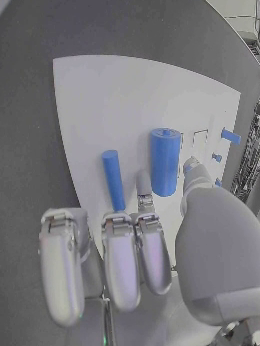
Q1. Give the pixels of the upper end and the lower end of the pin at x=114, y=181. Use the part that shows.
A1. x=108, y=150 and x=120, y=212

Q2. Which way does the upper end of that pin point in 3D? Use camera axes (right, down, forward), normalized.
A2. x=-0.14, y=-0.86, z=-0.50

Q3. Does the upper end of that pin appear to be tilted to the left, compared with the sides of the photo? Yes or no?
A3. yes

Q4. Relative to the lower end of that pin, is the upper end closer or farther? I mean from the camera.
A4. closer

